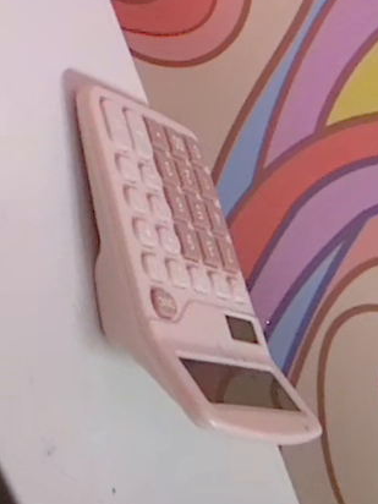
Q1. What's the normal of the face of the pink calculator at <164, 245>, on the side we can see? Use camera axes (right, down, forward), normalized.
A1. [0.88, -0.26, -0.39]

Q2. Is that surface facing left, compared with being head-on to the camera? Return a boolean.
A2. False

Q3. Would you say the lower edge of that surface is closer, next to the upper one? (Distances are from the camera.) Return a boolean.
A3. True

